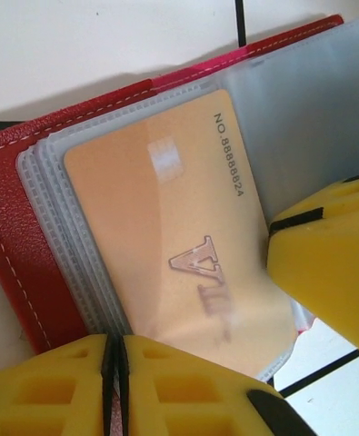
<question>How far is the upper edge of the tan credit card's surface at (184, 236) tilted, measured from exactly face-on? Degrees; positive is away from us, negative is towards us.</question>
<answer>-5</answer>
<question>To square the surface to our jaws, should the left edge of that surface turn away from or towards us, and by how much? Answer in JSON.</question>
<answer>{"turn": "away", "degrees": 27}</answer>
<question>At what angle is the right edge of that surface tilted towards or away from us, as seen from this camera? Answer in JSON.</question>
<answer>{"direction": "away", "degrees": 38}</answer>
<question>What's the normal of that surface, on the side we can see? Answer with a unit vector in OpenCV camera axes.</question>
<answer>[0.61, 0.02, -0.79]</answer>
